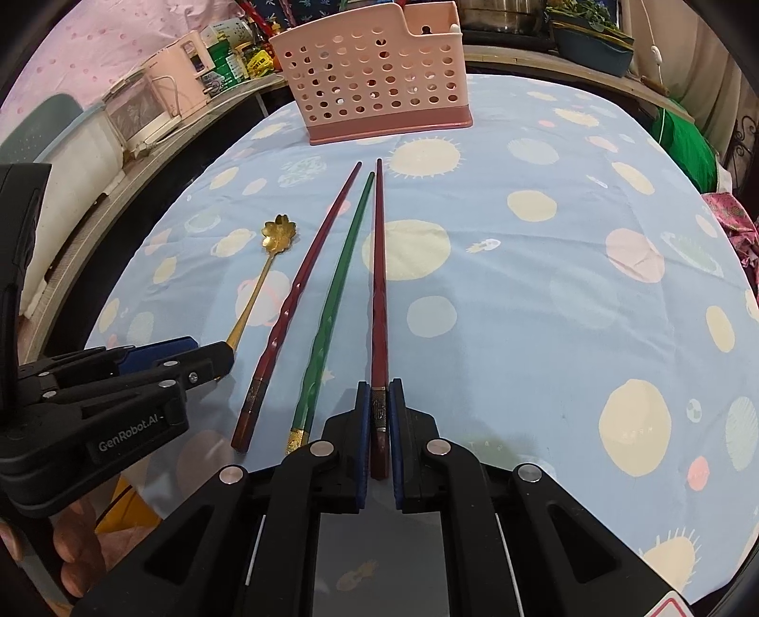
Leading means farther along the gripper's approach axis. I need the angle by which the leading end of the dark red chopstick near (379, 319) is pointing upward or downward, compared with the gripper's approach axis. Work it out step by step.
Ends: upper (379, 159); lower (380, 479)
Axis, lower to upper (right, down, forward): (0.00, -0.82, 0.57)
Fingers: (0.01, -0.22, 0.98)
Result: 42 deg upward
